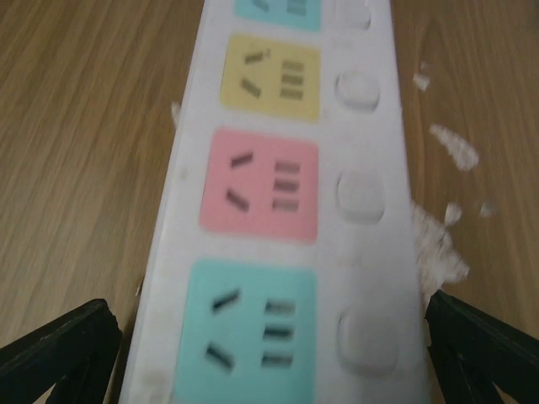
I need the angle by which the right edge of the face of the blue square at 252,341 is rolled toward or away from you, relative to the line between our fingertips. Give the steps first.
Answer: Normal (right, down, forward): x=0.14, y=-0.39, z=-0.91
Line between the fingertips: x=1.00, y=-0.01, z=-0.01
Result: Away by 9°.
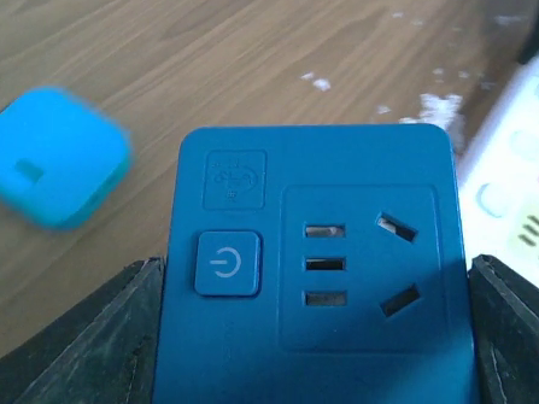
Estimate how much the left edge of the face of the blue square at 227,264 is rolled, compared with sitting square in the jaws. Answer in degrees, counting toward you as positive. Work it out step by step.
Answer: Normal (right, down, forward): x=-0.13, y=-0.30, z=-0.95
Line between the fingertips: x=1.00, y=-0.01, z=-0.10
Result: -2
